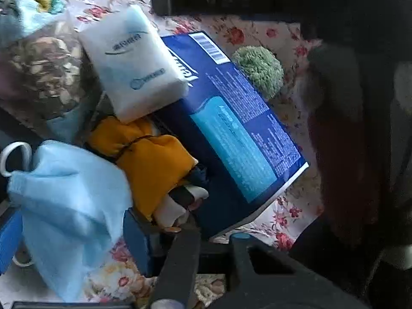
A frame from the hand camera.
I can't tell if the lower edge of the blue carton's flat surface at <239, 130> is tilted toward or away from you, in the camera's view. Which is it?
Toward me.

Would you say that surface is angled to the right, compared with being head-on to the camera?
Yes.

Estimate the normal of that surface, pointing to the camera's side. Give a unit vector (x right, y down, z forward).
[0.49, -0.46, -0.74]

